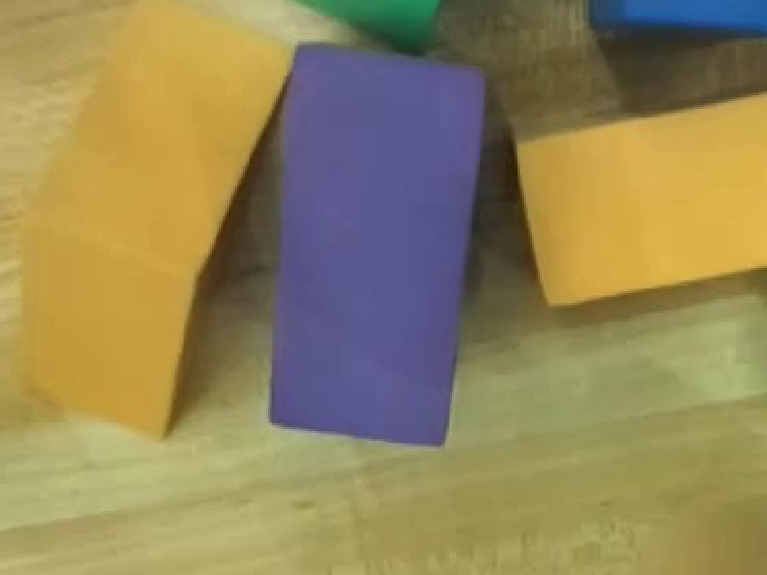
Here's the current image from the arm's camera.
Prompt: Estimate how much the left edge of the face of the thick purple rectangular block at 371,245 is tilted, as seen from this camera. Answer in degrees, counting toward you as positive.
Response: -3

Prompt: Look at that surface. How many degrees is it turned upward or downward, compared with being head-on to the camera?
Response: 6° downward

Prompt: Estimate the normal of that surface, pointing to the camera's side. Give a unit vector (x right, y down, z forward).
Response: (-0.05, 0.14, -0.99)

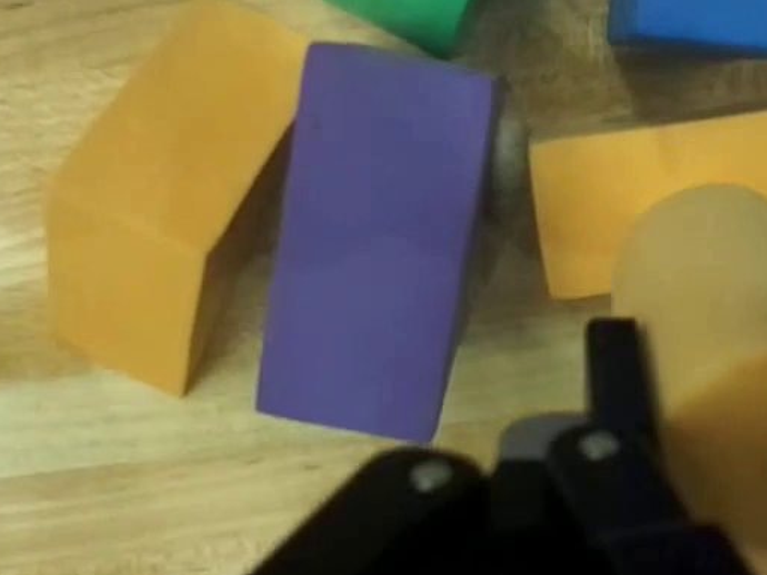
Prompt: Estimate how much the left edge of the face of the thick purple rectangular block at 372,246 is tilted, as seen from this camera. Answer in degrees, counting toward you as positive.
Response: -8

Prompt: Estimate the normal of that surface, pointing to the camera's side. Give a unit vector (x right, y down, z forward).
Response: (-0.13, 0.19, -0.97)

